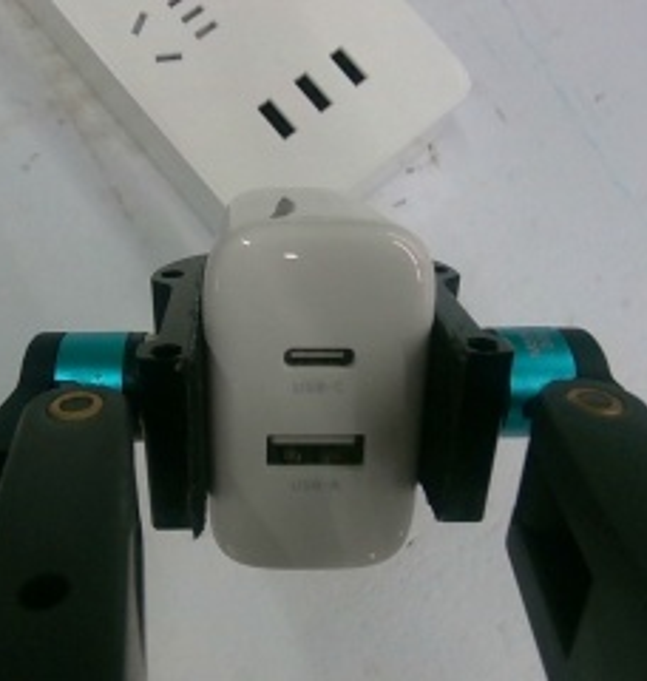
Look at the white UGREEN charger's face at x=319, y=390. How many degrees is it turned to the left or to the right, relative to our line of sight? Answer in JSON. {"direction": "right", "degrees": 5}
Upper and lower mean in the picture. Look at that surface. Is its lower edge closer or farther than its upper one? farther
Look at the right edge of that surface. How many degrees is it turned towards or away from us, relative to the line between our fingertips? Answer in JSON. {"direction": "towards", "degrees": 2}
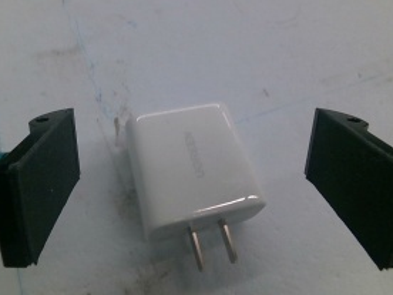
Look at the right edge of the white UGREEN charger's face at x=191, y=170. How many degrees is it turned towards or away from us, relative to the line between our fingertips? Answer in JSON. {"direction": "away", "degrees": 3}
